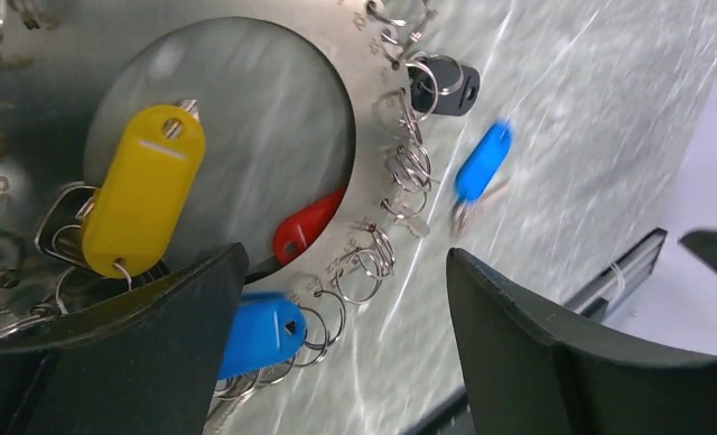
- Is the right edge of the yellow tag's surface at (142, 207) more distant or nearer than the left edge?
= more distant
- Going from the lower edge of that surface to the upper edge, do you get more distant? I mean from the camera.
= no
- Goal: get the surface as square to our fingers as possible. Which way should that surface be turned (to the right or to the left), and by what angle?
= turn it left by 41 degrees
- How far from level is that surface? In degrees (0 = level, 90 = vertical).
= 3 degrees
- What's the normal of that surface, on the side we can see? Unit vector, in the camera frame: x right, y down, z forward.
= [0.61, 0.38, -0.70]
